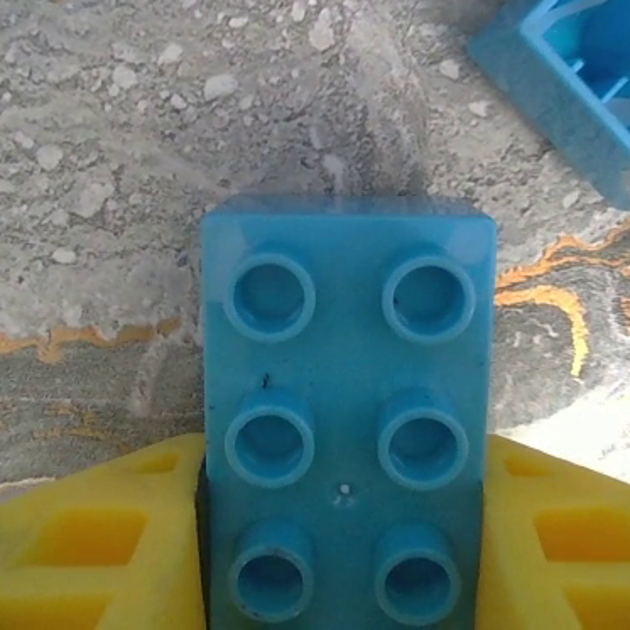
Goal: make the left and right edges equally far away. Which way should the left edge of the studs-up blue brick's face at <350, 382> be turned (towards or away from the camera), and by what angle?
turn it 3 degrees away from the camera

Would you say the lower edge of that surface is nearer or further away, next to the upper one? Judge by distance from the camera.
further away

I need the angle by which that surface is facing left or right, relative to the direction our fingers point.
2 degrees right

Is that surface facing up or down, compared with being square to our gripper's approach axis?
up

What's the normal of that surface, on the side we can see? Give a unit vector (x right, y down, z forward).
(-0.01, 0.25, -0.97)

